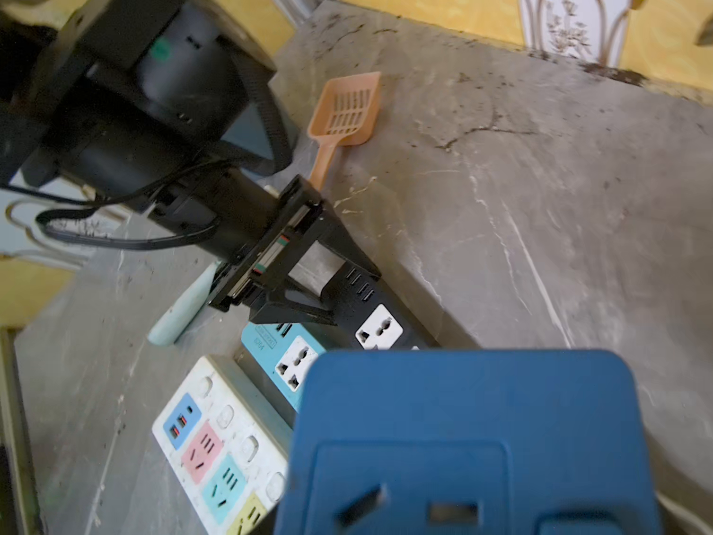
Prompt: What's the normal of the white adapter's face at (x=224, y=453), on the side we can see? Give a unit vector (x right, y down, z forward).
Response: x=-0.55, y=-0.36, z=-0.75

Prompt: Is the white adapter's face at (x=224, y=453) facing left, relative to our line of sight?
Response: yes

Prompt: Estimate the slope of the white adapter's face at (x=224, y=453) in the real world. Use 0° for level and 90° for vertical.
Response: 0 degrees

